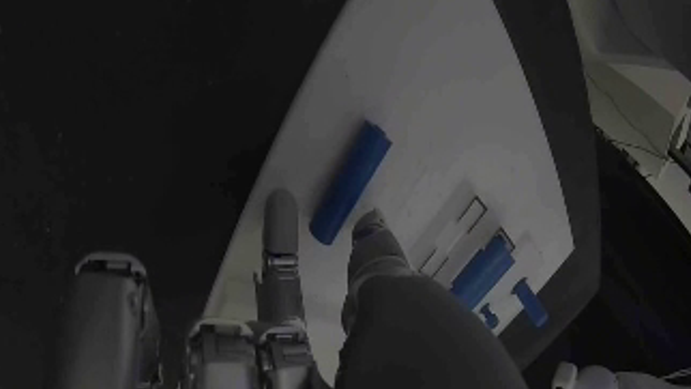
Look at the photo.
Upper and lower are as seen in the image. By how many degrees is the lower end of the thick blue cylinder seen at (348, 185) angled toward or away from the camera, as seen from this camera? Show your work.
Ends: lower (316, 239); upper (380, 130)
Axis, upper to lower (right, down, forward): x=-0.57, y=0.78, z=0.27
Result: 15° away from the camera
